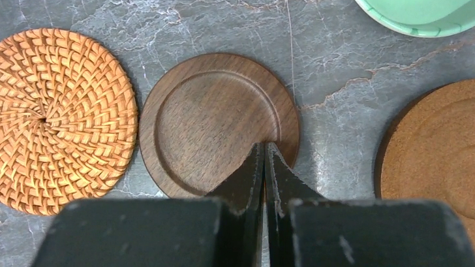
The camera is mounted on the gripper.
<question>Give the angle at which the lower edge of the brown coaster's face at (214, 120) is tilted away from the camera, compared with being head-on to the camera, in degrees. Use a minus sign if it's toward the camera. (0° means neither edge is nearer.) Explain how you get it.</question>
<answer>Normal (right, down, forward): (-0.18, 0.08, -0.98)
Result: 2</answer>
